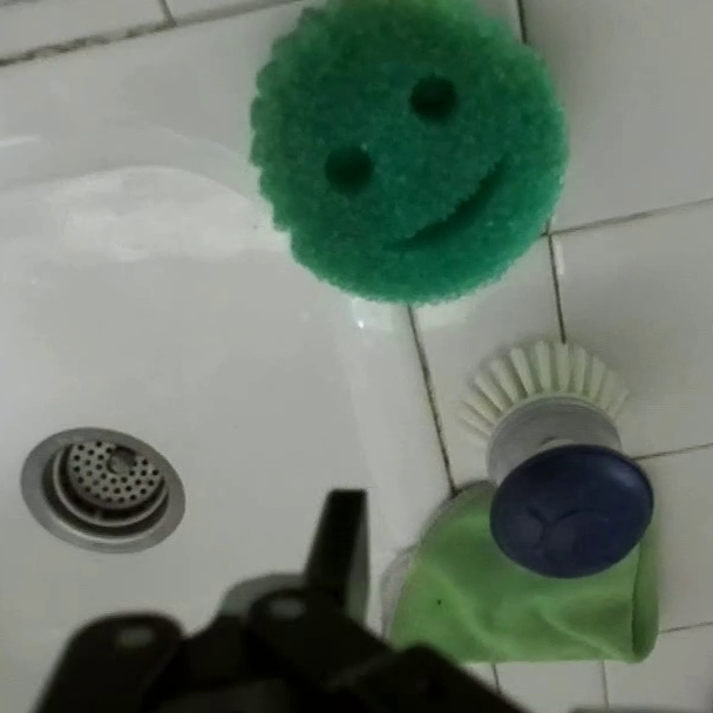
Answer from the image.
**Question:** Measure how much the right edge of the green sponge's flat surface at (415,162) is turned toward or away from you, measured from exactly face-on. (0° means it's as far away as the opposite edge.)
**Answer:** away by 5°

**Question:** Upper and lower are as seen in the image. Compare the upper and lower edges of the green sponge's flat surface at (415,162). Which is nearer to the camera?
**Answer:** upper

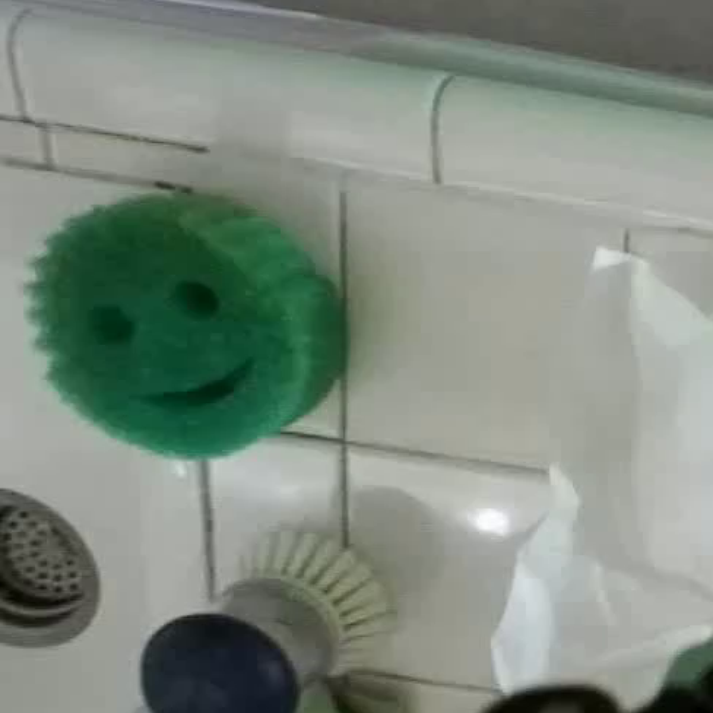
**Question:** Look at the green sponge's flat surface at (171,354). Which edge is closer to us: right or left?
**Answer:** right

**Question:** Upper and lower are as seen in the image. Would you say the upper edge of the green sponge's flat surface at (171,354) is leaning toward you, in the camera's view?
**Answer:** yes

